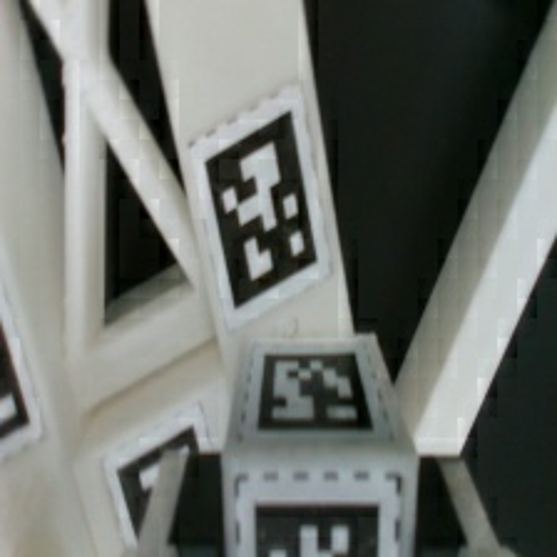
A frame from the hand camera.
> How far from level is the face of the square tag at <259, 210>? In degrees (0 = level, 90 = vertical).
4°
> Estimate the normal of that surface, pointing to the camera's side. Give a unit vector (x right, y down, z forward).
x=0.00, y=0.21, z=-0.98
